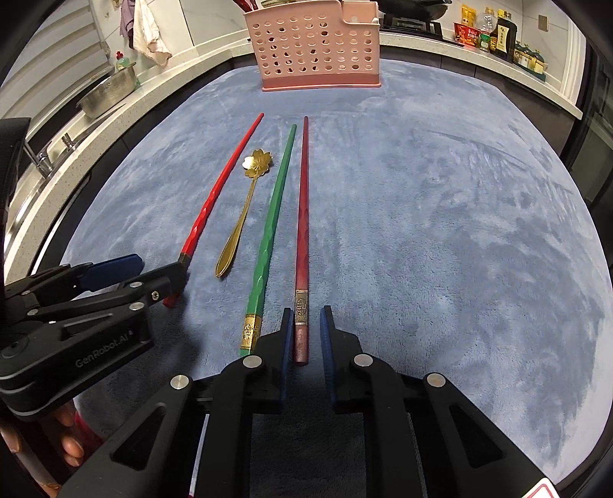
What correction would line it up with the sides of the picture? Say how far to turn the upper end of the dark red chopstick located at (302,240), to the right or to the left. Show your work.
Ends: upper (306,116); lower (300,365)
Result: turn it 1° left
